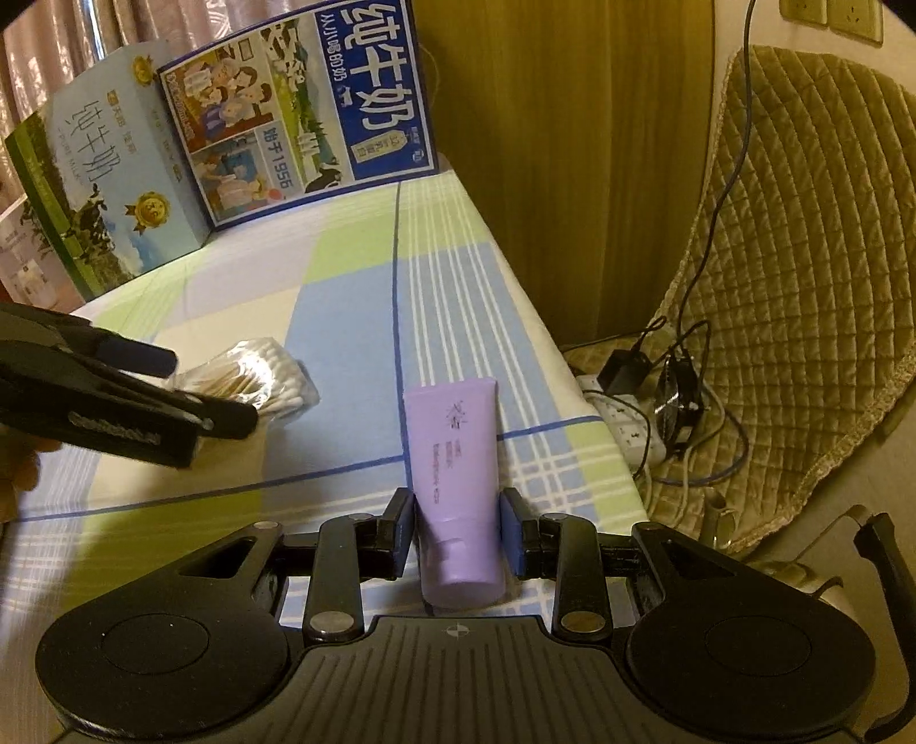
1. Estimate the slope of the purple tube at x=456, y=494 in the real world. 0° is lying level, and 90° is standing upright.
3 degrees
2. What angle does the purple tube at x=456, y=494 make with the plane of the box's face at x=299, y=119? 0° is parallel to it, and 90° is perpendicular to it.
85 degrees
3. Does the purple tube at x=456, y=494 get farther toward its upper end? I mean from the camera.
yes
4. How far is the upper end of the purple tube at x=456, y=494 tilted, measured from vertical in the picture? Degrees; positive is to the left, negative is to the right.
5
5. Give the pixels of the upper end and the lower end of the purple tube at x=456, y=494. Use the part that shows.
x=447, y=380 and x=466, y=608
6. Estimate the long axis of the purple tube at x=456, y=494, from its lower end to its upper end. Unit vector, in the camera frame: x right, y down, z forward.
x=-0.07, y=-0.75, z=0.66
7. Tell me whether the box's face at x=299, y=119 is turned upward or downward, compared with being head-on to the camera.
downward
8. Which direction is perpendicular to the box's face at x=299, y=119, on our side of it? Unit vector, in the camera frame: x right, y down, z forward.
x=0.10, y=0.69, z=-0.71
